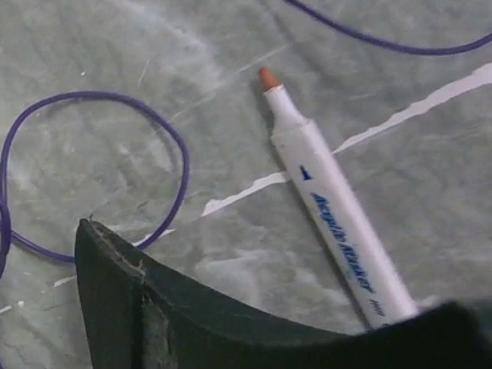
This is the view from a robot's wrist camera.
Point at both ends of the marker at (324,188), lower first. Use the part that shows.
(396,323) and (260,69)
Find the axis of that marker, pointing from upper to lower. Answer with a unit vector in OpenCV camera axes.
x=0.42, y=0.89, z=0.17
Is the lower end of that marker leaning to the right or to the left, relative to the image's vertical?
to the right
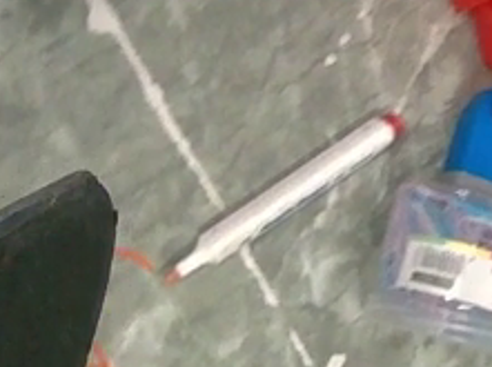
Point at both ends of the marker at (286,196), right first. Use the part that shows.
(400,118) and (166,277)
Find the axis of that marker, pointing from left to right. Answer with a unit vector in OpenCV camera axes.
x=0.82, y=-0.54, z=0.19
